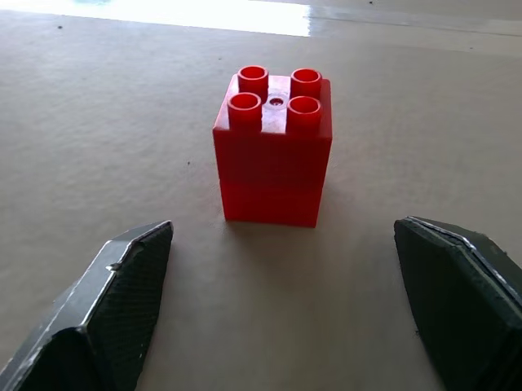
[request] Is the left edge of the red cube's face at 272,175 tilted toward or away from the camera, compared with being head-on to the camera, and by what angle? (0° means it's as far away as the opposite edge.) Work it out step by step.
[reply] Normal (right, down, forward): [-0.10, 0.69, -0.72]
Result: 5 degrees away
